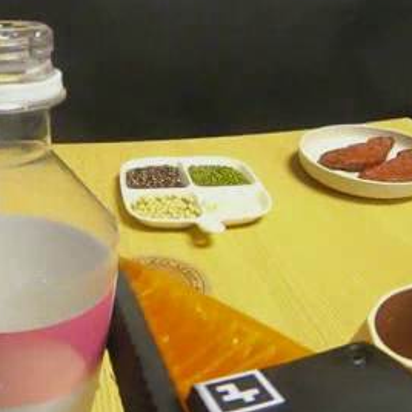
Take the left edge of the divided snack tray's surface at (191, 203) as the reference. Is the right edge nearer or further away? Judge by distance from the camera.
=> Further away
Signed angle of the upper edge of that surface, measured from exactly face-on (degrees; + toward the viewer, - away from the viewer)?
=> -59
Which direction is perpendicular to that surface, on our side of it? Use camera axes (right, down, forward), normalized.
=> [0.13, -0.85, -0.51]
